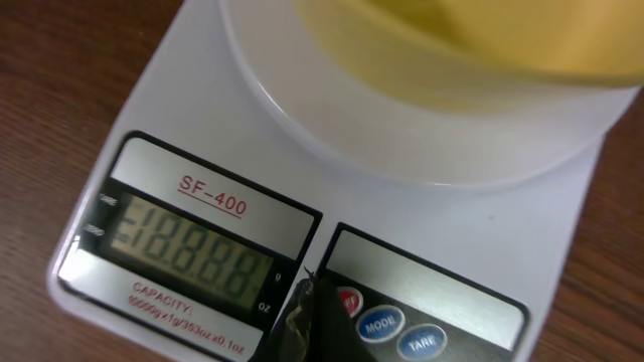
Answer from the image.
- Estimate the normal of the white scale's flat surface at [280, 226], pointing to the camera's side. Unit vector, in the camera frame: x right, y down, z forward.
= [0.01, -0.06, -1.00]
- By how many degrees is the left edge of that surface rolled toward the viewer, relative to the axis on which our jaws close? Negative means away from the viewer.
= 1
